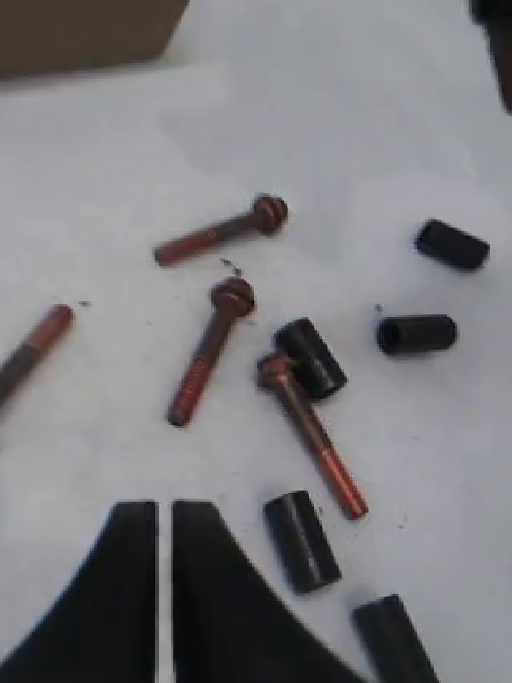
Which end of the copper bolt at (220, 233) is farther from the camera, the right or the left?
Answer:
Right
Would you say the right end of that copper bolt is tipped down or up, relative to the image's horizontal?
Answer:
Up
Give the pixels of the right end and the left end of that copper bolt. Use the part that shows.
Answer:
(287, 207) and (155, 259)
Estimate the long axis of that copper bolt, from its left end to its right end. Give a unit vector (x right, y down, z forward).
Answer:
(0.70, -0.36, 0.61)
